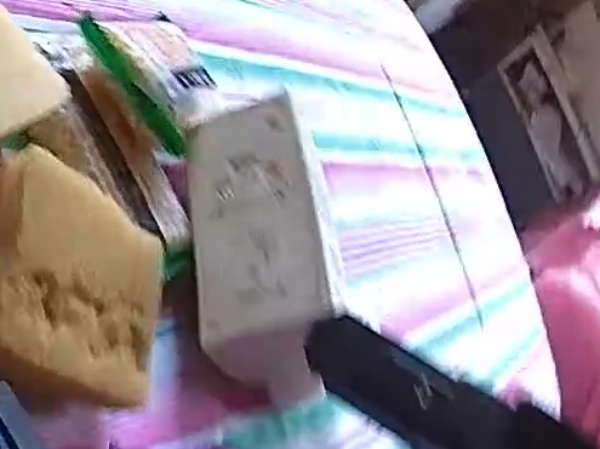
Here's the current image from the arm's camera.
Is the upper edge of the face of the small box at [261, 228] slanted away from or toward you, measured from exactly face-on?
Away from me
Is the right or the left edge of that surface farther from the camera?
The left edge
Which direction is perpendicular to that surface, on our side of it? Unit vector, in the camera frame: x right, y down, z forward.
(-0.23, -0.43, -0.87)
